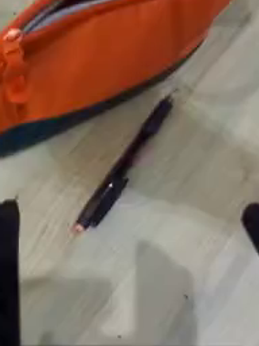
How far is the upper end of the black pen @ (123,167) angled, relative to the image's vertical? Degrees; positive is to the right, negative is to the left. 33
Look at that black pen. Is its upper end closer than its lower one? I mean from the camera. no
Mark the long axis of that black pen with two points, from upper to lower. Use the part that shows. (169,97) and (79,234)
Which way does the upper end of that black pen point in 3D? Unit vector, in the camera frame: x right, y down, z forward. (0.49, -0.77, 0.40)
